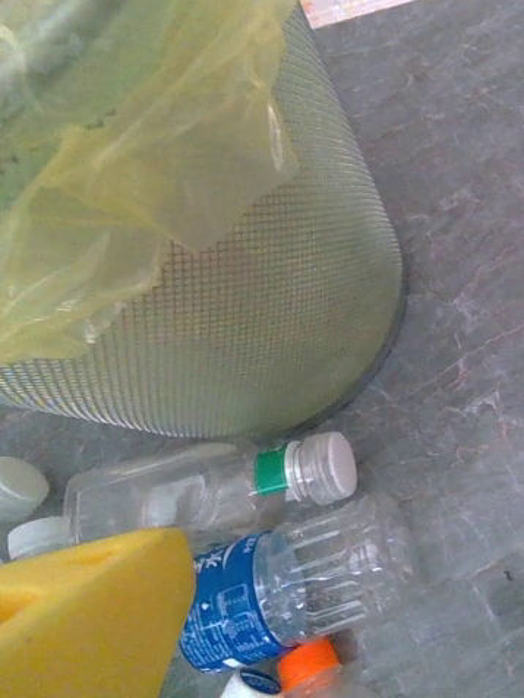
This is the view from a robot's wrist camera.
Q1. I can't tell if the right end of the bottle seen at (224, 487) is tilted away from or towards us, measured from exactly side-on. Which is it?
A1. towards

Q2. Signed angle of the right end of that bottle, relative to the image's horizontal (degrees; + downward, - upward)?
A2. -8

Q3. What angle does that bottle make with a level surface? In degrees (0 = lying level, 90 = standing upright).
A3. 2 degrees

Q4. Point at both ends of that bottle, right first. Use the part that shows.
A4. (356, 468) and (65, 509)

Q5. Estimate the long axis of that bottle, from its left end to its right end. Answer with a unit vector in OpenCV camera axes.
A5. x=0.87, y=-0.16, z=-0.47

